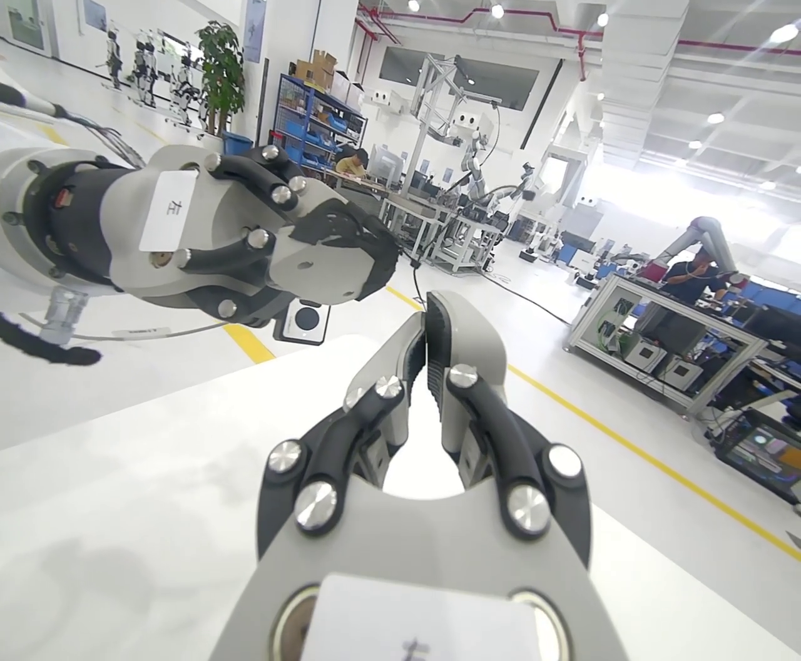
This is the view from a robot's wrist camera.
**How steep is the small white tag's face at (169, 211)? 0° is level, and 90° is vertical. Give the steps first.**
Normal (right, down, forward): x=-0.21, y=-0.14, z=-0.97
Up: x=0.32, y=-0.82, z=-0.48
Result: 59°.

